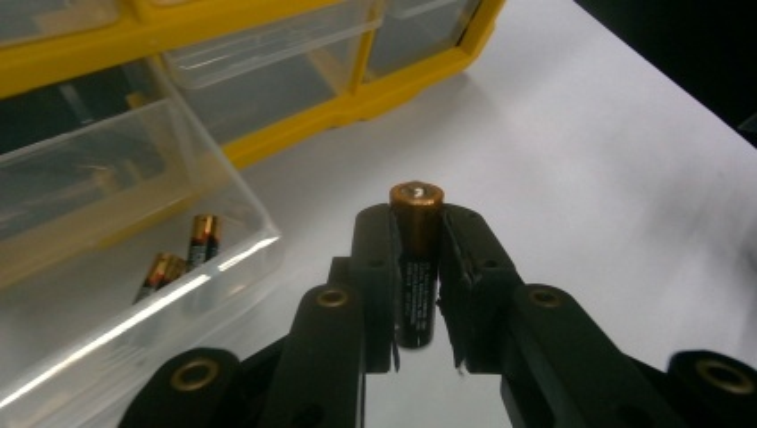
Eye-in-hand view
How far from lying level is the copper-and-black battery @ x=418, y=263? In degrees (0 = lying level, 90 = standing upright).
43°
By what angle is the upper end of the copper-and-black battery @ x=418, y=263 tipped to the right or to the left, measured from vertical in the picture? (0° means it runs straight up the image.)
To the right by 2°
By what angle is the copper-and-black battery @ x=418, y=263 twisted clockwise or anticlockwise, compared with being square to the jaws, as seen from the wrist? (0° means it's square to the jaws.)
0°
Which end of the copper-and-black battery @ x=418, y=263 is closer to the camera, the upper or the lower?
The upper end
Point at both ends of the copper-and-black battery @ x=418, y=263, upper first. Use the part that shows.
x=421, y=182 and x=414, y=347
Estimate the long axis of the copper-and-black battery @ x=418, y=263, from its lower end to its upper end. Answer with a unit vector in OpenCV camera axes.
[0.01, -0.95, -0.30]
